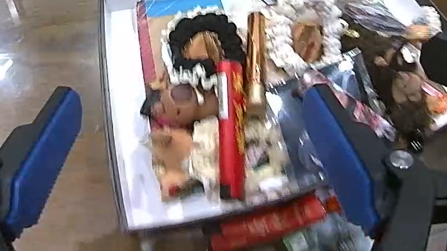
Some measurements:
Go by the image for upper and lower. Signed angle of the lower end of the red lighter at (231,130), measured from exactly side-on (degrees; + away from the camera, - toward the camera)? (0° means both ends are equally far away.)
0
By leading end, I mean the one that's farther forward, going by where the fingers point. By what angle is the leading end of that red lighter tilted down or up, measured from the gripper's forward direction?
52° up
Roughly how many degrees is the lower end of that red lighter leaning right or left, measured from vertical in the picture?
2° right
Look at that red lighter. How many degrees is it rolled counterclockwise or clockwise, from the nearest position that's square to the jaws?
2° counterclockwise
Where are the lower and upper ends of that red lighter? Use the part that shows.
(233,199) and (228,60)
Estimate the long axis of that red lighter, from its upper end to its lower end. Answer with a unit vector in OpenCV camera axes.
x=0.04, y=1.00, z=-0.02
